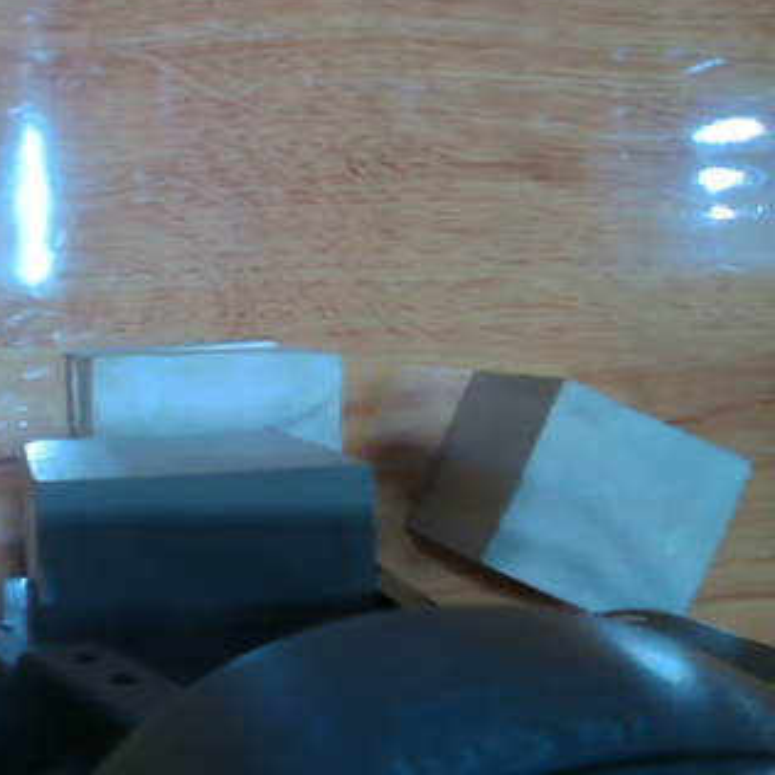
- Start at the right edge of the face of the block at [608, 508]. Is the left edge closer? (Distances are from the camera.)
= Yes
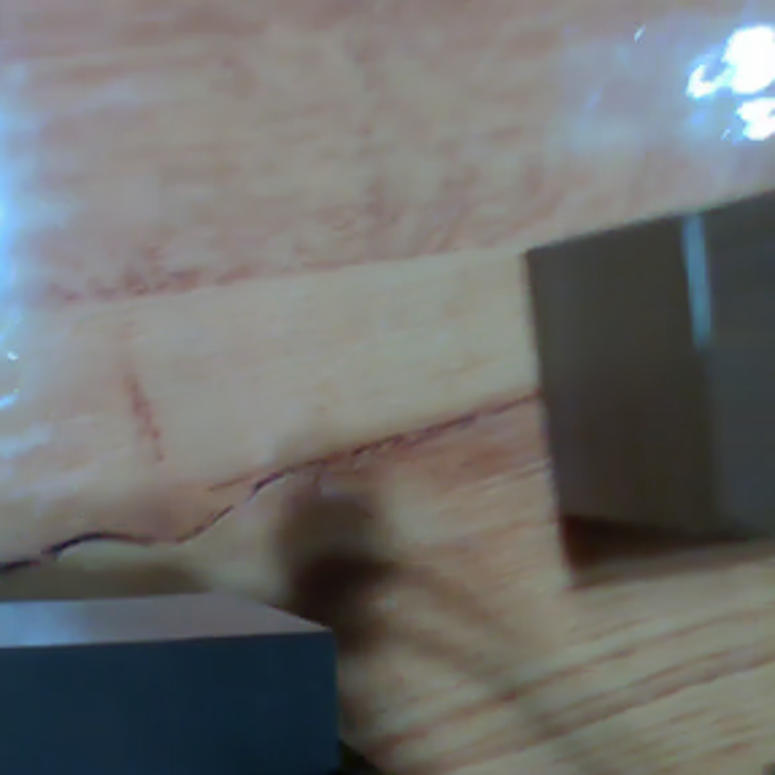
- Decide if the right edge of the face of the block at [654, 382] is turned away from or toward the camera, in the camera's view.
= Toward
